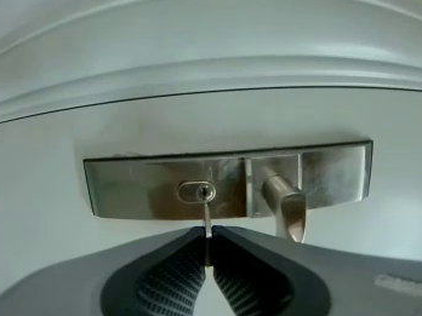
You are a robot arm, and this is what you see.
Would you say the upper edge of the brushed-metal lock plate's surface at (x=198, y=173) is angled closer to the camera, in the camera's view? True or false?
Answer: True.
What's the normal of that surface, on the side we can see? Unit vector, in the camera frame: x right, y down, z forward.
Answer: x=0.00, y=0.22, z=-0.97
